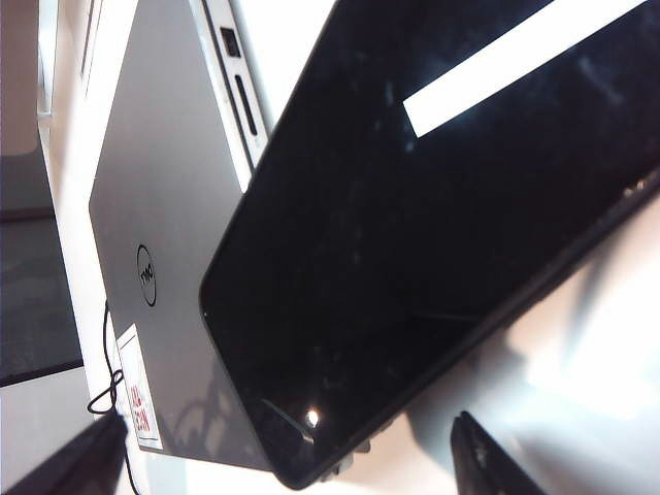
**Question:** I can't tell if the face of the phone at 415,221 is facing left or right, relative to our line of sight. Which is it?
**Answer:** Left

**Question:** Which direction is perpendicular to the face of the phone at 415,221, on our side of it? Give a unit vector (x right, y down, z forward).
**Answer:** [-0.75, 0.08, -0.66]

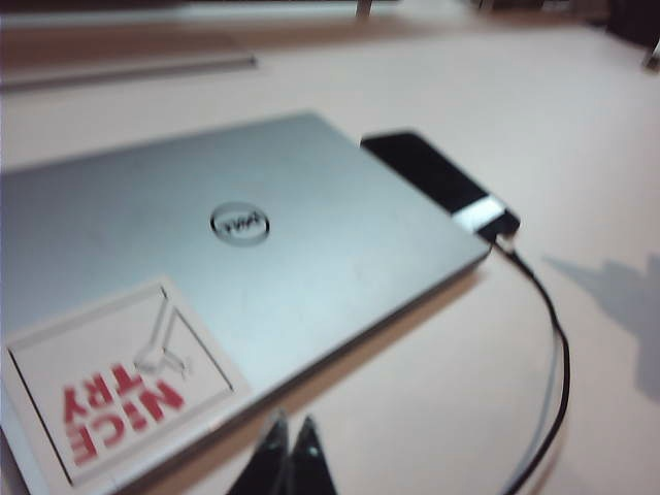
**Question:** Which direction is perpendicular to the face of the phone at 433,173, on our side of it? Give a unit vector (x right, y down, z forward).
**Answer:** [0.21, -0.72, -0.66]

